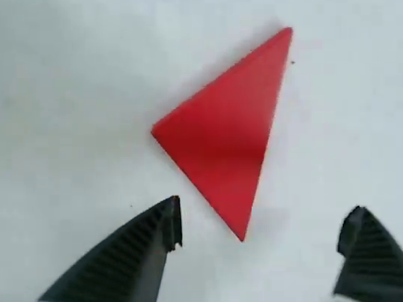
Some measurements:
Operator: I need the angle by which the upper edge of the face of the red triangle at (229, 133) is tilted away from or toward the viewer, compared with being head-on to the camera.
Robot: Toward the viewer by 17°
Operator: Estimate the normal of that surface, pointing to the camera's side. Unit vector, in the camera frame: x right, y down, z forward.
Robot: x=-0.01, y=0.34, z=-0.94
